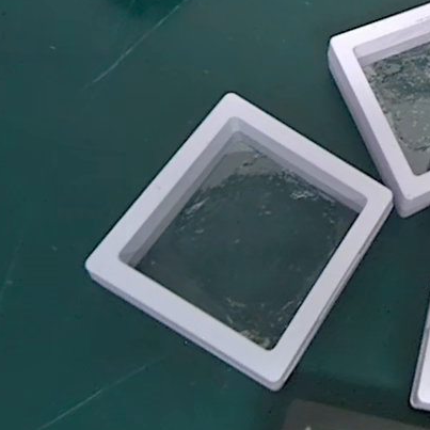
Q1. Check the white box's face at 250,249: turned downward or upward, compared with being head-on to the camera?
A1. Up.

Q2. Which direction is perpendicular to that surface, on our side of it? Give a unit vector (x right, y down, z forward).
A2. [-0.14, -0.32, -0.94]

